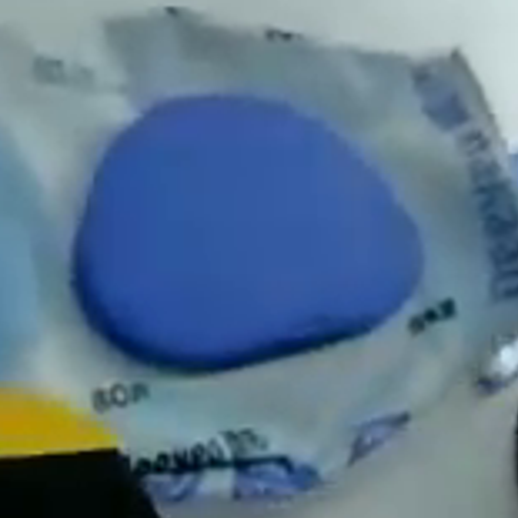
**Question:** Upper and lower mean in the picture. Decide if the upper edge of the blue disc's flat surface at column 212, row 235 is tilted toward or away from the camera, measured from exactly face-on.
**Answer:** away from the camera

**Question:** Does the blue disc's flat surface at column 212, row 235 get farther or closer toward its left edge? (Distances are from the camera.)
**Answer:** closer

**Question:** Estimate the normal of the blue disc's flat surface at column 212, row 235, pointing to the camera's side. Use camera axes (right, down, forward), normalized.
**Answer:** x=0.56, y=-0.36, z=-0.75

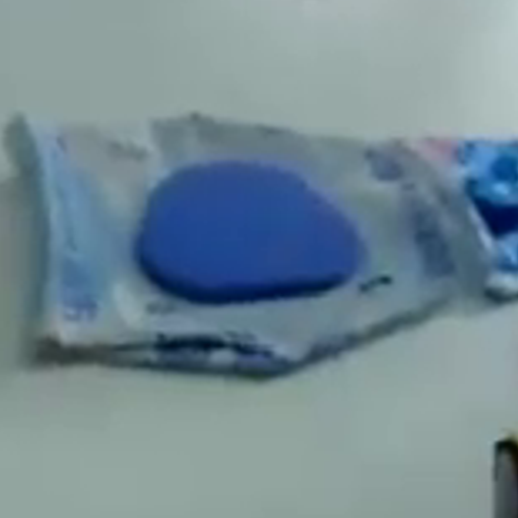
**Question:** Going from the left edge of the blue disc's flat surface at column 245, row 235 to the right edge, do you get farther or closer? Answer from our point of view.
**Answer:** farther

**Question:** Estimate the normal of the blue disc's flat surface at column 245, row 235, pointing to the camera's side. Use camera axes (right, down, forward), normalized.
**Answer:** x=0.37, y=-0.55, z=-0.75

